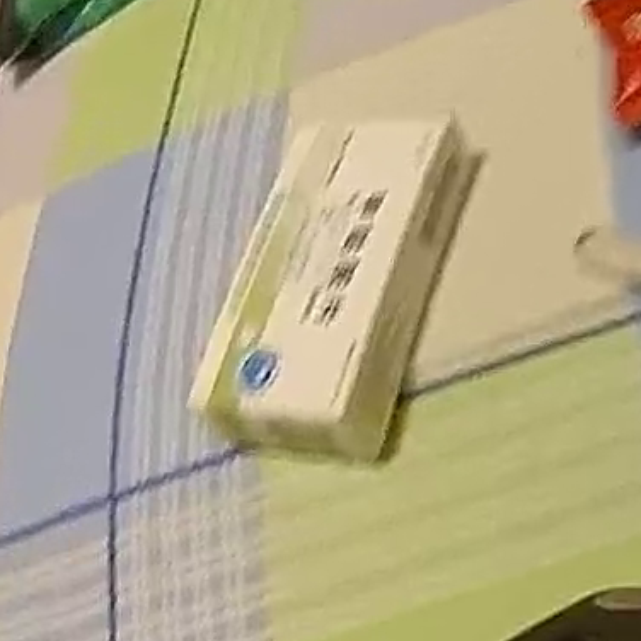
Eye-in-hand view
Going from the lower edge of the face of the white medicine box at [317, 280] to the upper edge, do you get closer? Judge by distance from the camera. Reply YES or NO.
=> NO
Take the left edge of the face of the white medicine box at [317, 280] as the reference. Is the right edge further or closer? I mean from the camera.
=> closer
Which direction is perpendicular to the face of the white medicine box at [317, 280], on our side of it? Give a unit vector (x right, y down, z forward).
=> [-0.48, -0.55, -0.68]
